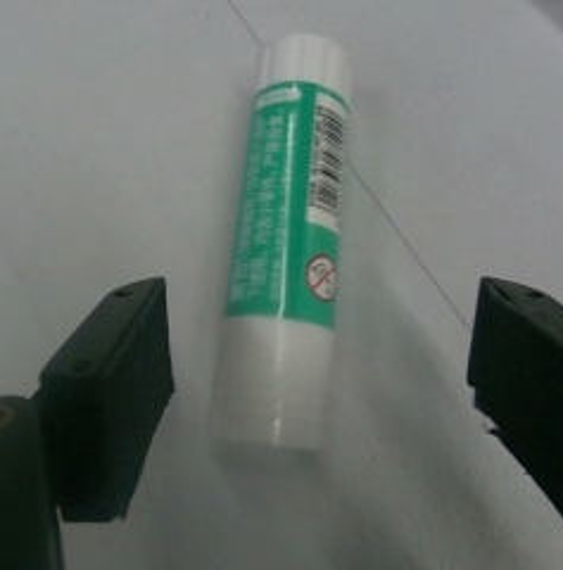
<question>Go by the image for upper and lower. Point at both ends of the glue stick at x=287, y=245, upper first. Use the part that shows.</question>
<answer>x=305, y=35 and x=269, y=443</answer>
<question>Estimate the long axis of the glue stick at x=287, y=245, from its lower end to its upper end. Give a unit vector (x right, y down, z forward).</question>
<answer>x=0.09, y=-0.96, z=0.26</answer>
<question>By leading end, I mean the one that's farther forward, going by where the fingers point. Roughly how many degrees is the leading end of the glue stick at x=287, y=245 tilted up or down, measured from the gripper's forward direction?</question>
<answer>57 degrees up</answer>
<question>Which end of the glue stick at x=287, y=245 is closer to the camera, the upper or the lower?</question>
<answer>lower</answer>
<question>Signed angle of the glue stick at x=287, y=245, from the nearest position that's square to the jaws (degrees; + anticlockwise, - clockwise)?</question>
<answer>-6</answer>
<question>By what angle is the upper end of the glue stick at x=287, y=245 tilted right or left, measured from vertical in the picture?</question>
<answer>5 degrees right</answer>
